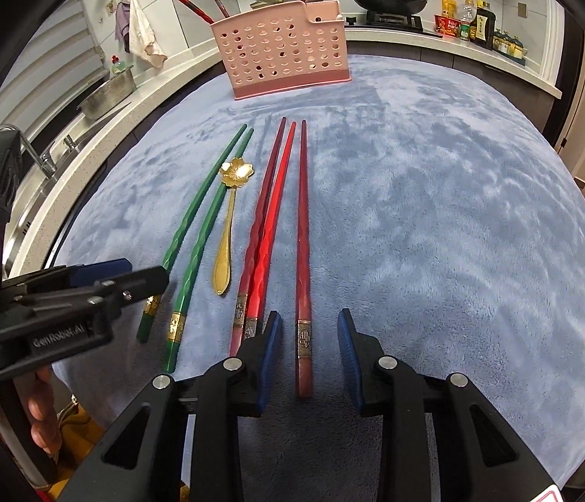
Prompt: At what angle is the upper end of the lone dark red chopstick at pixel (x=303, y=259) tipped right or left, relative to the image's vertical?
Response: 0°

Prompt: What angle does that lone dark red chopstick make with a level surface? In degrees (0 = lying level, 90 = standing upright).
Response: 0°

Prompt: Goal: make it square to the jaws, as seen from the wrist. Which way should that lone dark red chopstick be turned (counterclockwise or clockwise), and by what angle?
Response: turn it 1° clockwise

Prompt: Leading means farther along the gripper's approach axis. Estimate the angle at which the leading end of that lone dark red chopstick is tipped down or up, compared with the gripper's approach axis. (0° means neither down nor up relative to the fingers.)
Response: 46° up

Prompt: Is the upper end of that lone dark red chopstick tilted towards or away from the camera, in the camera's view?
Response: away

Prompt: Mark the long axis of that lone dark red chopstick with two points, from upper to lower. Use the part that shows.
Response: (x=303, y=120) and (x=304, y=398)

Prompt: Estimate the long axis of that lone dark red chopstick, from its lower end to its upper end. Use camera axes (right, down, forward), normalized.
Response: x=0.02, y=-0.85, z=0.52

